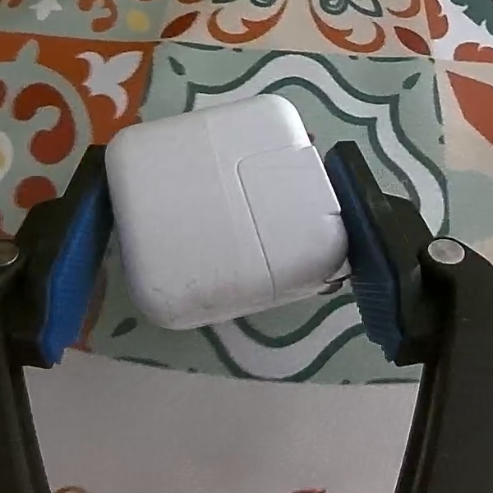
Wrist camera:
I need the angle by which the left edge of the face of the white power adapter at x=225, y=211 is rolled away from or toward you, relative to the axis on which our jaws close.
away by 6°
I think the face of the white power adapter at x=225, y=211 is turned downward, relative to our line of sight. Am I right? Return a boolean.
false
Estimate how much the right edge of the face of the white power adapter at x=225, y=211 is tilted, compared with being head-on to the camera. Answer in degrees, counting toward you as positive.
5
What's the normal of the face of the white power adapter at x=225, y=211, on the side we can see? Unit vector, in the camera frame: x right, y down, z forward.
(-0.04, -0.18, -0.98)
